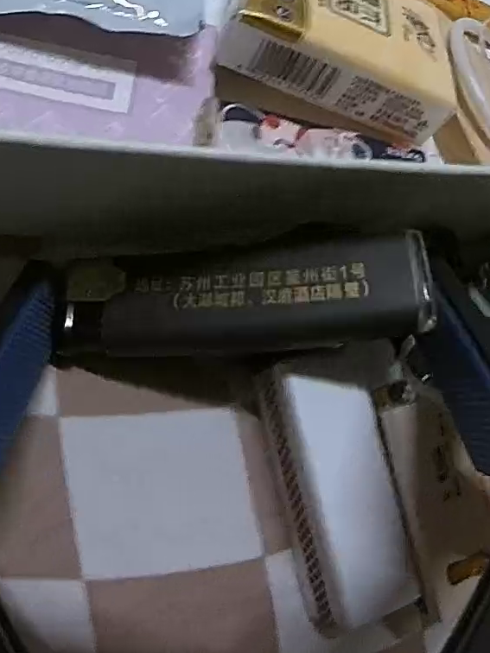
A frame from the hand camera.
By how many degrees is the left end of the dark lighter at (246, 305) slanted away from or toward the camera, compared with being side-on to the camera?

6° away from the camera

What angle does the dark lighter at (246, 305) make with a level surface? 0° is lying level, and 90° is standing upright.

25°

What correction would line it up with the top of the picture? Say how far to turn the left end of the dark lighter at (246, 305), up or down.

turn it 7° up

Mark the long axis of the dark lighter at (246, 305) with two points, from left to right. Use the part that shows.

(60, 320) and (431, 275)

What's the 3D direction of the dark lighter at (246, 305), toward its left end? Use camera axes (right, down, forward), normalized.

[-0.99, 0.12, 0.09]

